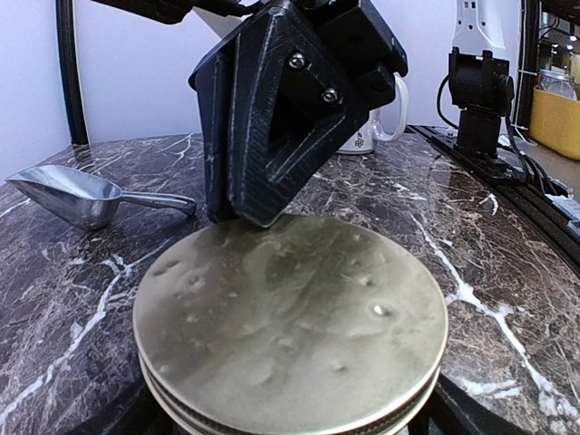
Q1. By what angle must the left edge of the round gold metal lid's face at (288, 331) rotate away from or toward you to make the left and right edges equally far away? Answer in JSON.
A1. {"turn": "away", "degrees": 1}

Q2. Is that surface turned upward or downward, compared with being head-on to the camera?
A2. Up

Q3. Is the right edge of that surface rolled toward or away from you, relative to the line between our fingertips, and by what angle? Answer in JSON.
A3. {"direction": "away", "degrees": 1}

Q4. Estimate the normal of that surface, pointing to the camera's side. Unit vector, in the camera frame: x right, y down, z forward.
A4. [0.01, -0.87, -0.49]

